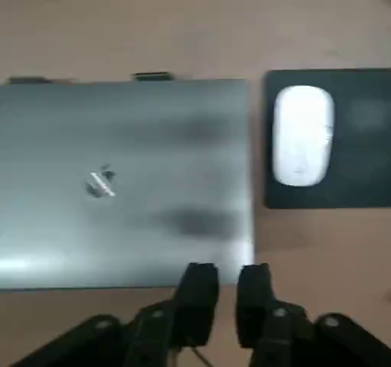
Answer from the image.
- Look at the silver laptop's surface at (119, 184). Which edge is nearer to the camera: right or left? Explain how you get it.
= Normal (right, down, forward): (-0.17, -0.07, -0.98)
Result: The right edge.
